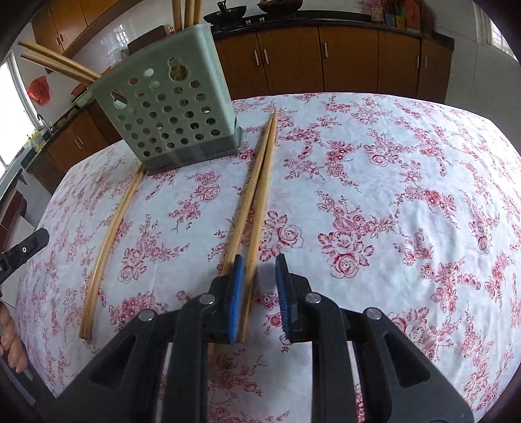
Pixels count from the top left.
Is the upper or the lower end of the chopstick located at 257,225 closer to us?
the lower end
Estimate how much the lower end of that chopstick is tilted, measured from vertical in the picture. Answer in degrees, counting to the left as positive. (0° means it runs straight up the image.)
9
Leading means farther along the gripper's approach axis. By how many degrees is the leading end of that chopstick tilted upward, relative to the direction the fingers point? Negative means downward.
41
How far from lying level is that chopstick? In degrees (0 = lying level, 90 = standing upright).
0 degrees
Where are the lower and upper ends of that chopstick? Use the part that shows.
239,342 and 275,108
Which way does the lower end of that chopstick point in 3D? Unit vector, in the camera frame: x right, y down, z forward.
[-0.12, 0.82, -0.56]
